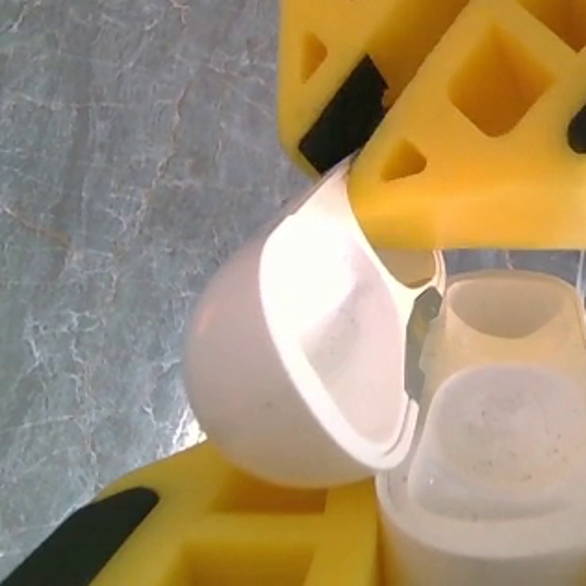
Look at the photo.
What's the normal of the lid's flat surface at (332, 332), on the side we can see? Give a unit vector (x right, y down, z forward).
(0.70, -0.50, -0.51)

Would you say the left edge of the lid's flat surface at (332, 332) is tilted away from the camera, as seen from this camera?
no

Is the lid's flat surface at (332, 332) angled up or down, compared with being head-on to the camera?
up

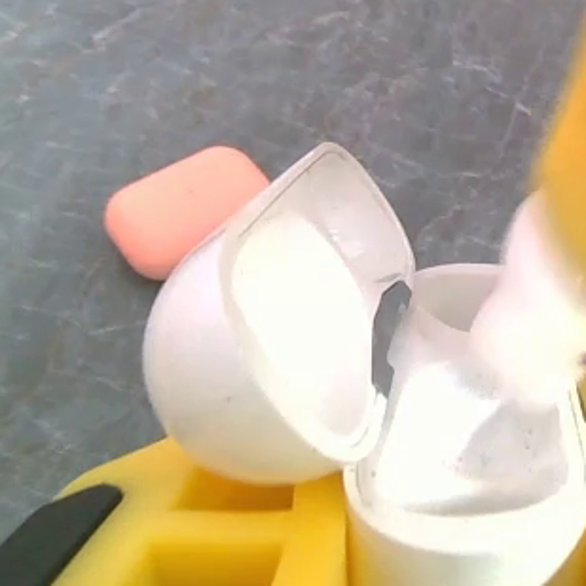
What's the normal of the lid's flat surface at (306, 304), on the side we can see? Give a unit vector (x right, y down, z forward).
(0.65, -0.59, -0.47)

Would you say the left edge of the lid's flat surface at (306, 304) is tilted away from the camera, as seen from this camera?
no

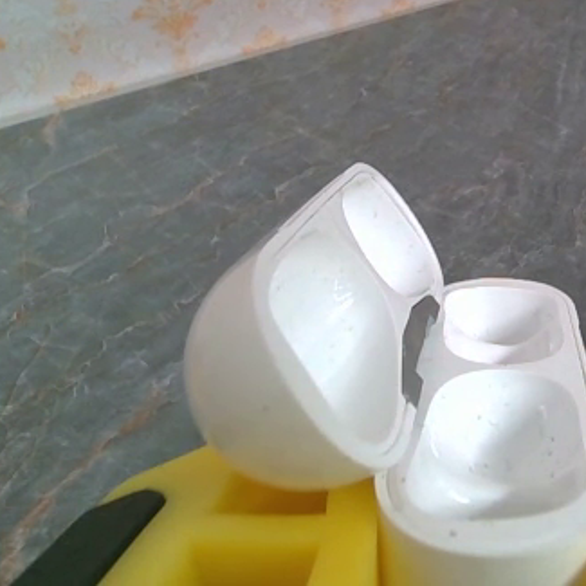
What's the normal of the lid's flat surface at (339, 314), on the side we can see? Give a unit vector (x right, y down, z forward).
(0.67, -0.43, -0.61)

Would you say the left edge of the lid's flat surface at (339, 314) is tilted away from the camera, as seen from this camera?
no

